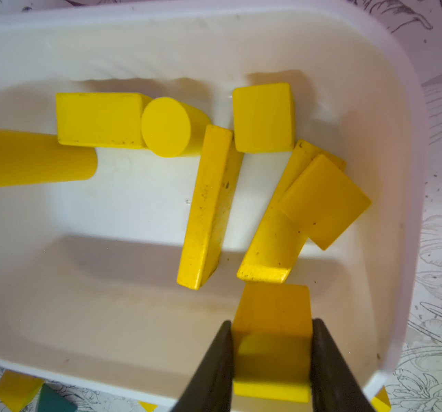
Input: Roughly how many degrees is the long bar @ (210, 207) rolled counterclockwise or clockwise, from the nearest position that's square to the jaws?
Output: 17° clockwise
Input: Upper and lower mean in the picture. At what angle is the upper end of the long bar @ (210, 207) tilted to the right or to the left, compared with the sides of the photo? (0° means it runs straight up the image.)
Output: 13° to the right
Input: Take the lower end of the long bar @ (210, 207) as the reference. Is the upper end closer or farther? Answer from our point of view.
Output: closer
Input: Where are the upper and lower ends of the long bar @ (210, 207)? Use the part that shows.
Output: (228, 129) and (191, 289)
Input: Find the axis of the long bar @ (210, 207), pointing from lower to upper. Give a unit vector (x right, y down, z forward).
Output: [0.24, -0.93, -0.28]
